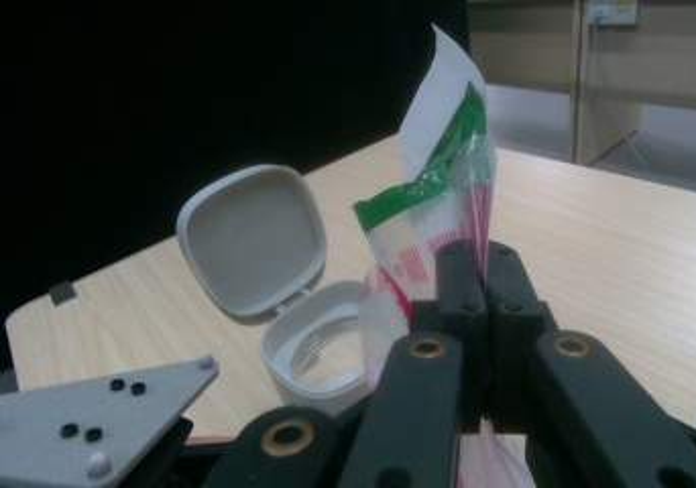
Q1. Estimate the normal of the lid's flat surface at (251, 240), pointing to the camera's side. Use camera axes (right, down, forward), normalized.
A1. (0.64, 0.28, -0.71)

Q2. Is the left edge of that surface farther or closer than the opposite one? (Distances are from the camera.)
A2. Closer.

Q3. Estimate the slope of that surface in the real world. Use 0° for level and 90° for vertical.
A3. 90°.

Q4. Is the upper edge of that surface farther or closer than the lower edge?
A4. Closer.

